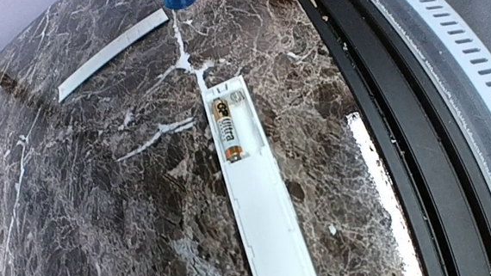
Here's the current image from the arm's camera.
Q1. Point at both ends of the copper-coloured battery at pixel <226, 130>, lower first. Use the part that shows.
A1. <236, 161> and <217, 99>

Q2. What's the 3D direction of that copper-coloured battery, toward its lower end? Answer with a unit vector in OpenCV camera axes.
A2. x=0.27, y=0.79, z=-0.55

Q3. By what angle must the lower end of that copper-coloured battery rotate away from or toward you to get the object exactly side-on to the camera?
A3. Turn it away from me by 36 degrees

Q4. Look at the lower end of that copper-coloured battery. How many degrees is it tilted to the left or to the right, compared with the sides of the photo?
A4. Right by 17 degrees

